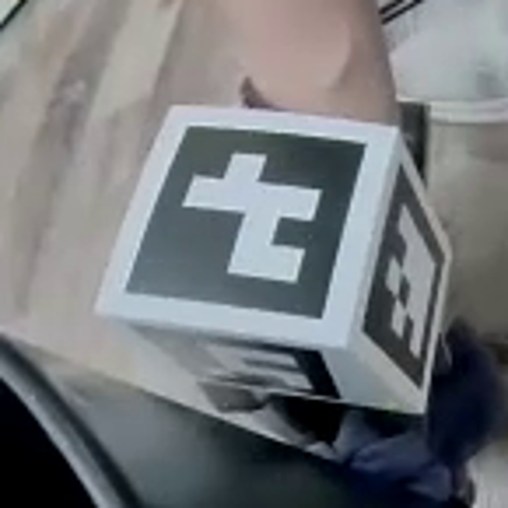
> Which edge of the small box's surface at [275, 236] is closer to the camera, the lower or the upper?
Lower.
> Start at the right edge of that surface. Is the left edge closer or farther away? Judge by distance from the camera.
Farther away.
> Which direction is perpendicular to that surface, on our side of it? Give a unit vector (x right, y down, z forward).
[-0.25, -0.40, -0.88]
